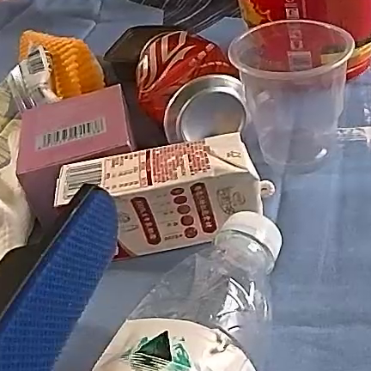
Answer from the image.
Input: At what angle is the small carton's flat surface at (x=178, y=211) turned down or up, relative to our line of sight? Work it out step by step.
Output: Normal (right, down, forward): [0.09, 0.63, -0.77]
Result: Down by 42 degrees.
